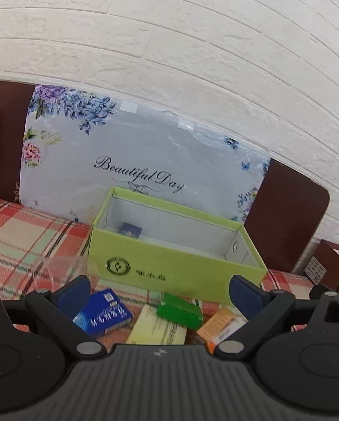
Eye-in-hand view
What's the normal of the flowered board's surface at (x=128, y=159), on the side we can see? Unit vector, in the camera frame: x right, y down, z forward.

[0.07, 0.42, -0.91]

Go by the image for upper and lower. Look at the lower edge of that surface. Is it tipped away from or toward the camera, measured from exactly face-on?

away from the camera

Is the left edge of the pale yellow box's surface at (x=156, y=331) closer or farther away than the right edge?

closer

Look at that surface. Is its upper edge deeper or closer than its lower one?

deeper

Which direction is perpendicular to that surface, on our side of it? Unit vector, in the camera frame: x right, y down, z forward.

[0.32, -0.86, -0.40]

